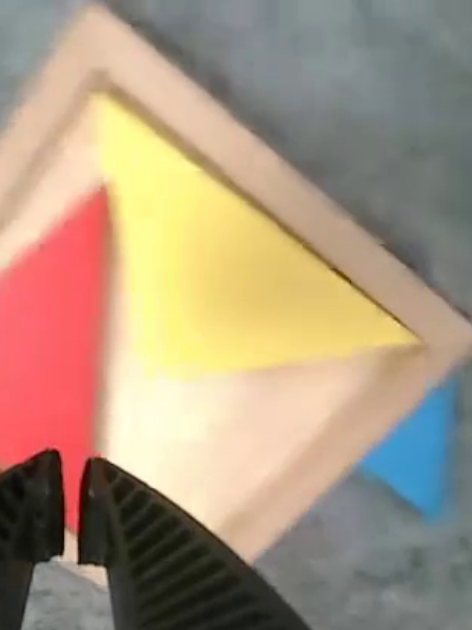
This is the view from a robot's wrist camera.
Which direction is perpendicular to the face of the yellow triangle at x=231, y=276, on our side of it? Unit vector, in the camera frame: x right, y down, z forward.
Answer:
[0.11, 0.29, -0.95]
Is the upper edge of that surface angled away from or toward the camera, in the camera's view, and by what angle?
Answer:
14 degrees toward
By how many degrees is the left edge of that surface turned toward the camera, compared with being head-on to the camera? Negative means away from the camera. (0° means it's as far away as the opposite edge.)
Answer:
6
